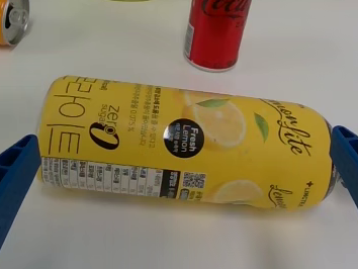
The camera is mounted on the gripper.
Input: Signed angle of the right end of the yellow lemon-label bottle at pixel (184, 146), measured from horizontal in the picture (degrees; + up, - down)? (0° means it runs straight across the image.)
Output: -6
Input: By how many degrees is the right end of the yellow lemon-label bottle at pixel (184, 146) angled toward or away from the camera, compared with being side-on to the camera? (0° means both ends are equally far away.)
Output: away from the camera by 5 degrees
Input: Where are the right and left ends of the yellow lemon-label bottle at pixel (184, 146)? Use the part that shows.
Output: (334, 163) and (38, 130)
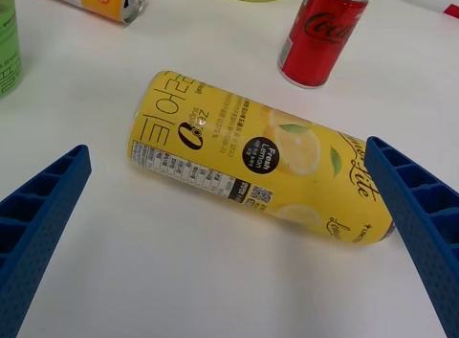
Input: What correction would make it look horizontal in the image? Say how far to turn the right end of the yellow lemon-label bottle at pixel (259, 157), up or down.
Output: turn it up by 23 degrees
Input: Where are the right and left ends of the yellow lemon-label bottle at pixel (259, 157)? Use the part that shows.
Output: (395, 215) and (139, 106)
